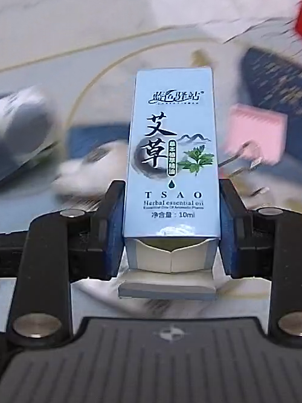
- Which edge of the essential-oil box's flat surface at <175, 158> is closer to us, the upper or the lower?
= Lower.
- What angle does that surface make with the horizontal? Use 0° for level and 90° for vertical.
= 10 degrees.
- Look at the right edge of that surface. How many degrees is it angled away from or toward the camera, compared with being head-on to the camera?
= Toward by 4 degrees.
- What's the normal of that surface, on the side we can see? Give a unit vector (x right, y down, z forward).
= x=-0.10, y=-0.47, z=-0.88
